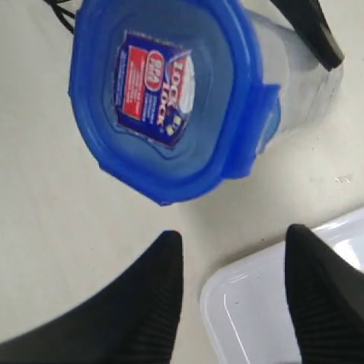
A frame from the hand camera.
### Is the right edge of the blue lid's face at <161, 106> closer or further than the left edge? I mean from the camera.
Closer.

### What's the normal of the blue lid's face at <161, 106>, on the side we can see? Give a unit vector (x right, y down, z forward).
x=-0.51, y=0.18, z=-0.84

